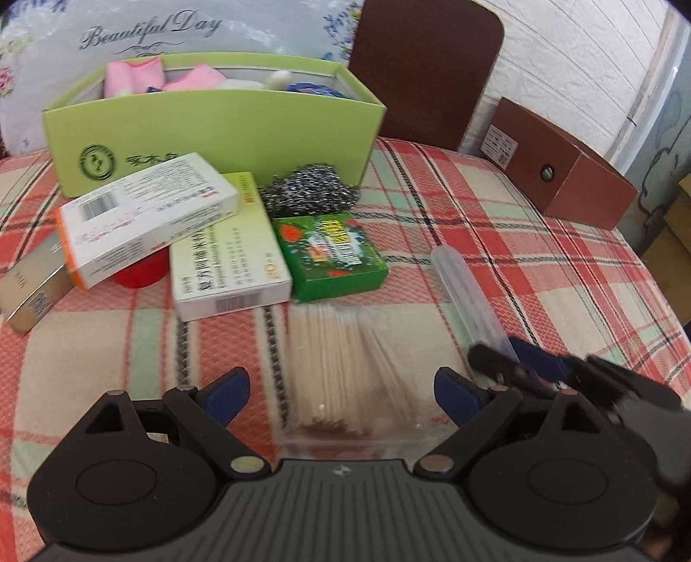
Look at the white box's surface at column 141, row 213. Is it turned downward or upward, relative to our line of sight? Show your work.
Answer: Normal (right, down, forward): [0.27, -0.62, -0.74]
Result: up
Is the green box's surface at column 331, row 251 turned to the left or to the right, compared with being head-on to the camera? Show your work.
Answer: Normal (right, down, forward): [0.30, -0.65, -0.69]
Result: right
